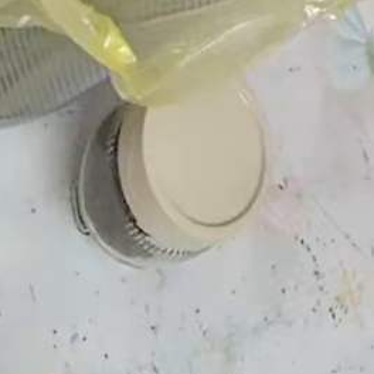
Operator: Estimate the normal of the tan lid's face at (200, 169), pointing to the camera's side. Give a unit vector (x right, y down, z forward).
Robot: [0.58, -0.20, -0.79]
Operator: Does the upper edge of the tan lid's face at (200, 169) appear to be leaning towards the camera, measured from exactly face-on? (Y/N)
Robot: N
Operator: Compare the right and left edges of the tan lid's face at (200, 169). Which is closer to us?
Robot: The left edge.
